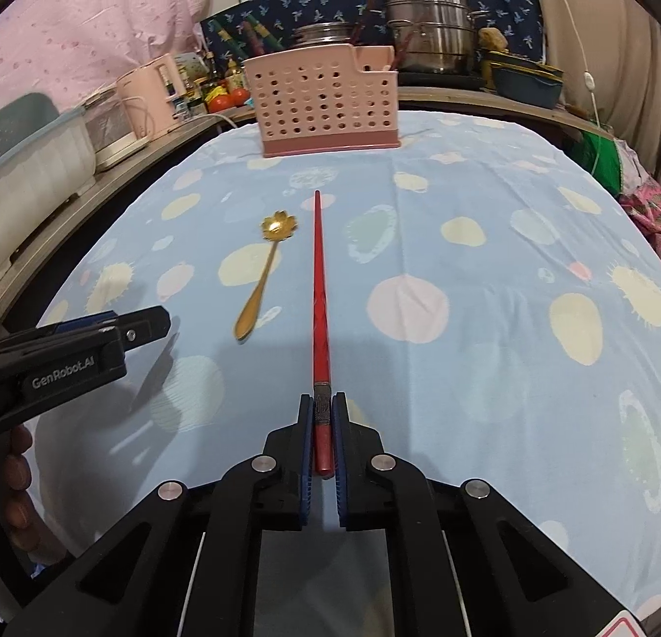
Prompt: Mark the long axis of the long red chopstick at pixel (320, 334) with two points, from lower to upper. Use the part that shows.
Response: (325, 479) and (317, 190)

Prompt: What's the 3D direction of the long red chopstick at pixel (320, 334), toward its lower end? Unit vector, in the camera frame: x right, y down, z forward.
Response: (0.04, 0.73, -0.68)

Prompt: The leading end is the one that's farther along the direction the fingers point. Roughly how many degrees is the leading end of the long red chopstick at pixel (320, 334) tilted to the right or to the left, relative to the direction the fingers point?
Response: 2 deg left.

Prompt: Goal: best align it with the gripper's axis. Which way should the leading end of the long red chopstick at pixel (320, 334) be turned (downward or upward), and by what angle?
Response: Turn it 34 deg down.

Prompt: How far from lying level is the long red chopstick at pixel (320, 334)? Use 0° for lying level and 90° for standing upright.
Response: 2 deg.

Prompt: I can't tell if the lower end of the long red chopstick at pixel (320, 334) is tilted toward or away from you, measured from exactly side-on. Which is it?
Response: Toward.

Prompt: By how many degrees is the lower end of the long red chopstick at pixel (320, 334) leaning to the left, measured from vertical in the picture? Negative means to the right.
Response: -2

